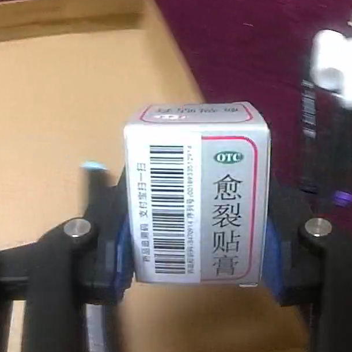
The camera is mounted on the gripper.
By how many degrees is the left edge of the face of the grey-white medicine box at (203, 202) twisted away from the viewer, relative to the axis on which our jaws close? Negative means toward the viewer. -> -1
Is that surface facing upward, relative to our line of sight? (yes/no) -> No.
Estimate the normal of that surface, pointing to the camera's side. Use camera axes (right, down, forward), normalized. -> (-0.04, 0.32, -0.95)
